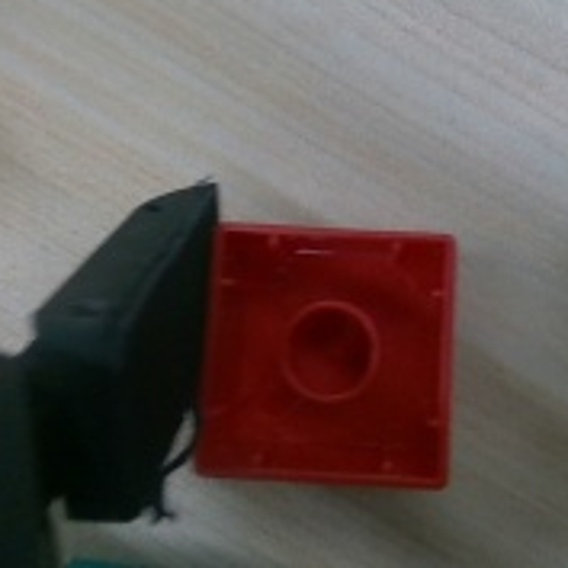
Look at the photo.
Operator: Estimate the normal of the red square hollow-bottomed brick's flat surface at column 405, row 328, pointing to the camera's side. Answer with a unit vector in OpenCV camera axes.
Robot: (-0.18, -0.06, -0.98)
